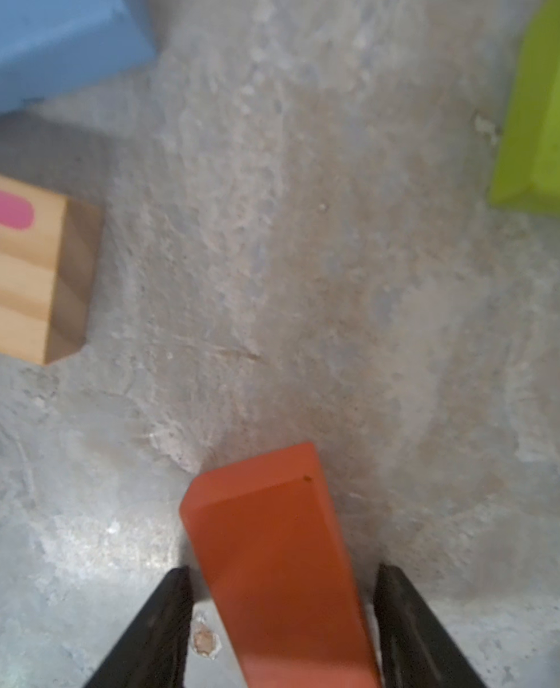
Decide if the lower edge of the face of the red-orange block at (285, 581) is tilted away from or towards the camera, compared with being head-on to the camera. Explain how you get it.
Normal (right, down, forward): x=-0.07, y=0.17, z=-0.98
Result: away from the camera
